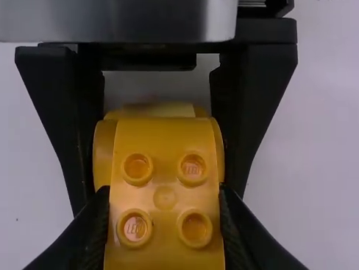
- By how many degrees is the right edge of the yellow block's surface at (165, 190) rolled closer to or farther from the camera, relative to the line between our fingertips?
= farther from the camera by 1 deg
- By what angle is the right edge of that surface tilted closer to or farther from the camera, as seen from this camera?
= farther from the camera by 1 deg
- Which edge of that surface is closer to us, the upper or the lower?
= the lower edge
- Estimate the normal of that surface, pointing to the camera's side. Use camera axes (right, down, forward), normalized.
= x=0.06, y=-0.46, z=-0.88
